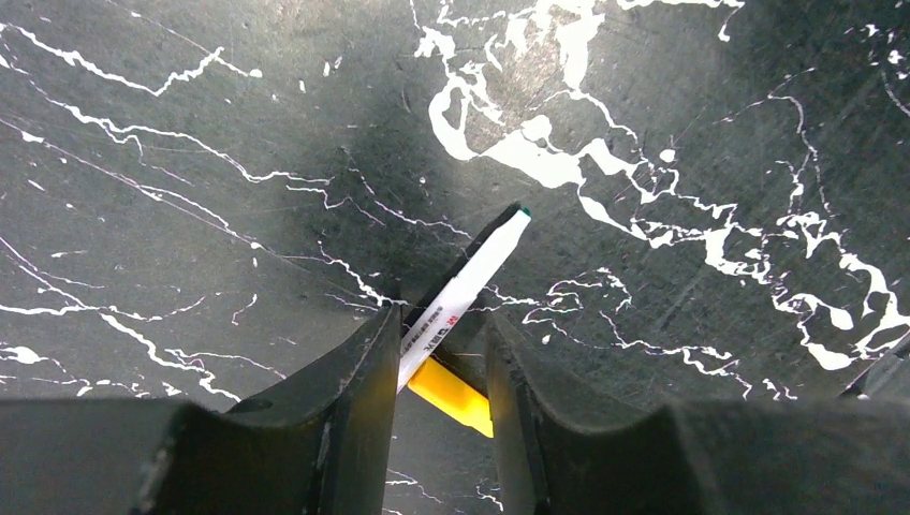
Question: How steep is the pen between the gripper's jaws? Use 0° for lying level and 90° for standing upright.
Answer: 3°

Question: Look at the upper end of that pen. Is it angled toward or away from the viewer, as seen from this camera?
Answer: Toward the viewer

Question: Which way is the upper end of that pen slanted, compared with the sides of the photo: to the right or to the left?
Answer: To the right

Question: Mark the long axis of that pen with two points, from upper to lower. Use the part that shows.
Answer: 527,210 and 388,382

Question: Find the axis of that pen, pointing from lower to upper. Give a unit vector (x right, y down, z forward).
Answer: x=0.61, y=-0.77, z=-0.19

